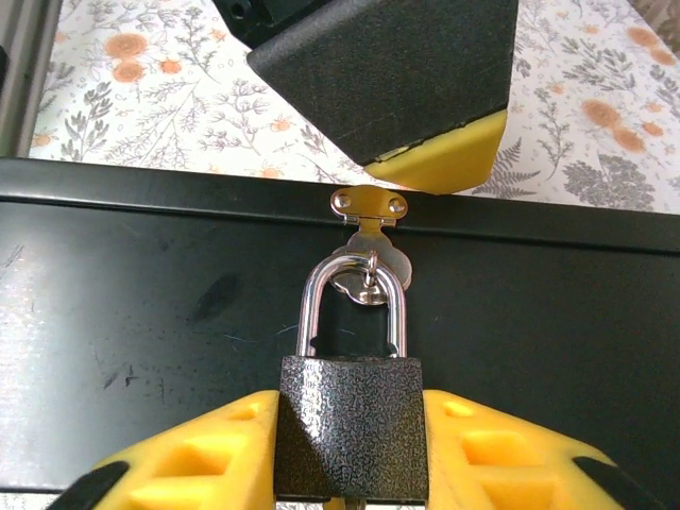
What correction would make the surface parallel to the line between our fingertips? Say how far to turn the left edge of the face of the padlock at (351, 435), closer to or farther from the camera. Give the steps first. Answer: Normal (right, down, forward): [-0.02, -0.44, -0.90]
Line between the fingertips: [1.00, -0.02, -0.01]
Result: 0°
